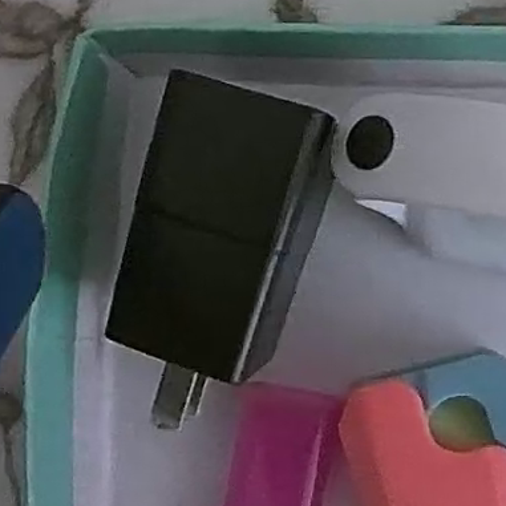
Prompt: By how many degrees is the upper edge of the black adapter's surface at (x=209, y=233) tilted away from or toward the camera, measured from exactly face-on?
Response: 2 degrees toward the camera.

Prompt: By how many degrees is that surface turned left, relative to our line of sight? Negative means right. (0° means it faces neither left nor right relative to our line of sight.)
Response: 15

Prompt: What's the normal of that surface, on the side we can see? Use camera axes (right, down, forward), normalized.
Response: x=-0.20, y=0.06, z=-0.98

